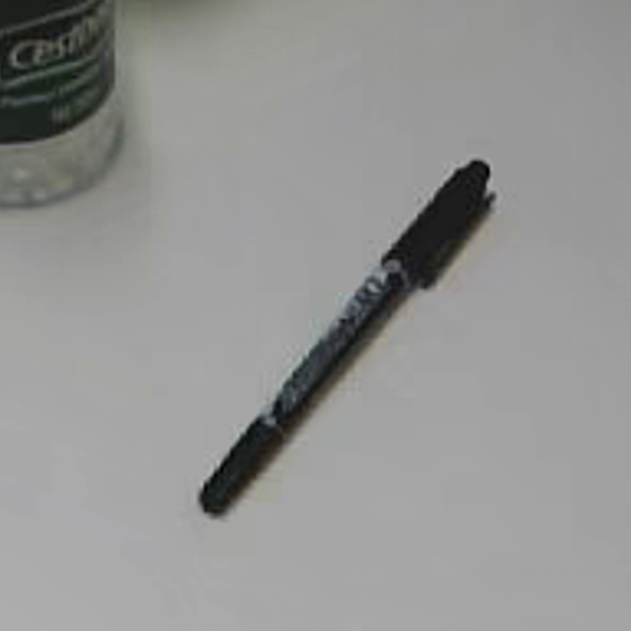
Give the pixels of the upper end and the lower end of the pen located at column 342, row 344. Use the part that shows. column 491, row 168 and column 202, row 509
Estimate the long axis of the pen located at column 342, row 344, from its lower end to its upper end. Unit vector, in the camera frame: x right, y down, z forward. x=0.54, y=-0.61, z=0.58
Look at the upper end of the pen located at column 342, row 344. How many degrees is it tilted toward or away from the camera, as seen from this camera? 36 degrees away
